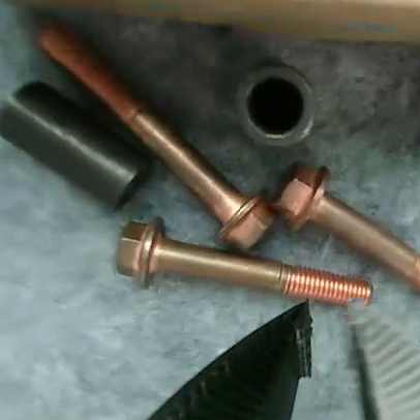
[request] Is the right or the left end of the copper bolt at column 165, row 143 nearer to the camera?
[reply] The right end
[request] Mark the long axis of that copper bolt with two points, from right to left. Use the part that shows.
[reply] column 262, row 235 and column 45, row 29
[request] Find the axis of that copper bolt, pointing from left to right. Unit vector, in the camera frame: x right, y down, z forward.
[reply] x=0.72, y=0.69, z=-0.07
